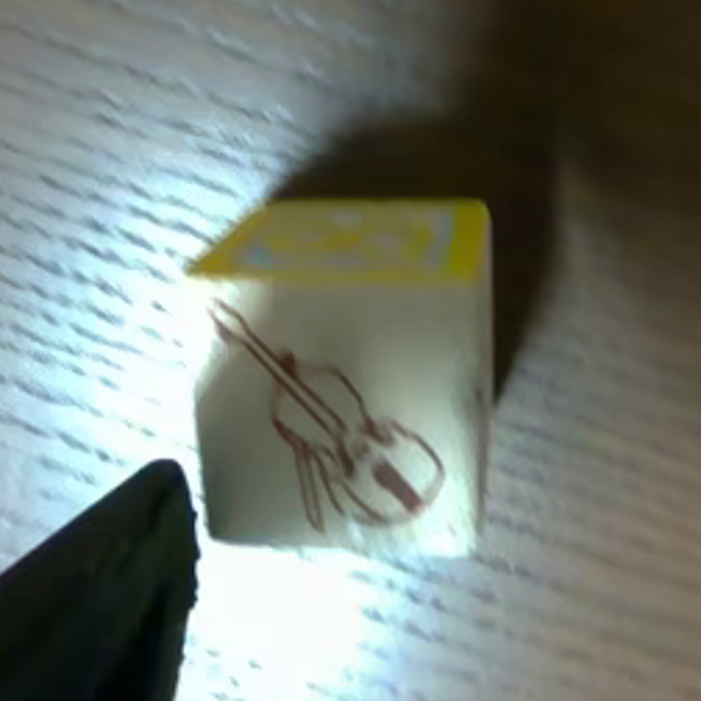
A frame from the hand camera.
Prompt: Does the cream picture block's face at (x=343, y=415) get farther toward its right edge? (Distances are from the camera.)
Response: nope

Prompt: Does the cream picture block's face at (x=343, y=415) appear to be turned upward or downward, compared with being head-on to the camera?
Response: down

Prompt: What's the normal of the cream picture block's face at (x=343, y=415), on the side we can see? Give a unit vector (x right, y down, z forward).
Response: x=-0.15, y=0.31, z=-0.94

